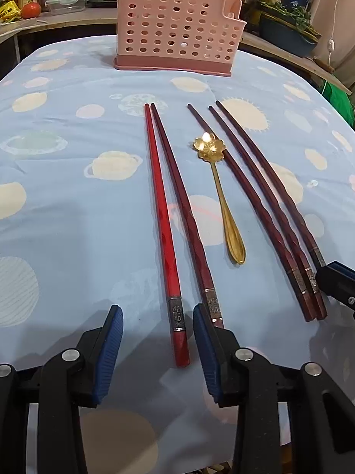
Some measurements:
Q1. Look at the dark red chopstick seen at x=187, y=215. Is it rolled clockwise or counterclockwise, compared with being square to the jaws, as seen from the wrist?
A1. counterclockwise

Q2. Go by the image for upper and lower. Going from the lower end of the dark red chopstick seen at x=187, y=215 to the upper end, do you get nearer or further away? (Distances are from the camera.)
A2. further away

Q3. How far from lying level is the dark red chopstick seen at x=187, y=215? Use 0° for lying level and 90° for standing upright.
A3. 1 deg

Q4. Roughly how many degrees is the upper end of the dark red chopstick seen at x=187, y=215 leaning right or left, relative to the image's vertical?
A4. left by 16 deg

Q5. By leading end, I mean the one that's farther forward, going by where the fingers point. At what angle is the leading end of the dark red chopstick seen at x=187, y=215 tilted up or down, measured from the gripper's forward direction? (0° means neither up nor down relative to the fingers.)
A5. up by 50 deg

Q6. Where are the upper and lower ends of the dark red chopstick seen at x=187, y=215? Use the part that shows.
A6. x=152, y=104 and x=216, y=329

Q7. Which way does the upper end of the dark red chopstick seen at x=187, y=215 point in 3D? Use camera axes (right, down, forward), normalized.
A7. (-0.21, -0.87, 0.44)

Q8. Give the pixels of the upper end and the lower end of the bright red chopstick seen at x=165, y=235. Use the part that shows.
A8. x=146, y=103 and x=182, y=367

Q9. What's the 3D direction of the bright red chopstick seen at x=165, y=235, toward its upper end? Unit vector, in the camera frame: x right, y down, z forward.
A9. (-0.14, -0.88, 0.45)

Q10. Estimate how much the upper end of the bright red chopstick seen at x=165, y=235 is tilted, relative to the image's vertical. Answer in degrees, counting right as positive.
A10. -8

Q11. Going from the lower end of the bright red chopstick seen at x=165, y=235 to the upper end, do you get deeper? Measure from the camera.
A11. yep

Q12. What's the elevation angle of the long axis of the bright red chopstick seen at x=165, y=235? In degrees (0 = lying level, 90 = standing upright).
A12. 0 deg

